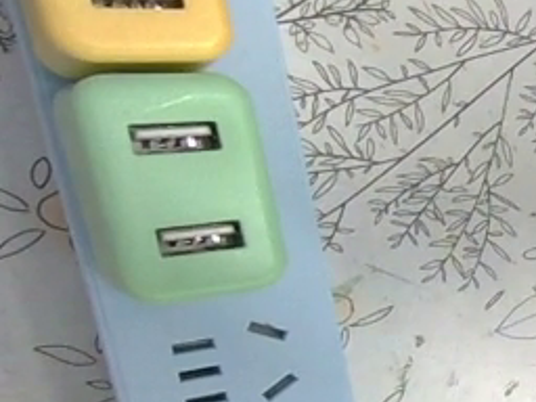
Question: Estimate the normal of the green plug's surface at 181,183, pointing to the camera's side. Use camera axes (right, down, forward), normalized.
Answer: (0.17, 0.02, -0.99)

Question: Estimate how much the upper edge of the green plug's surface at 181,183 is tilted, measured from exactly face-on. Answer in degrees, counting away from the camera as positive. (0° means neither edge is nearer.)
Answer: 0

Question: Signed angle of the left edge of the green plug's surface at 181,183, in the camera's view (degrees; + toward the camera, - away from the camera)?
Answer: 6

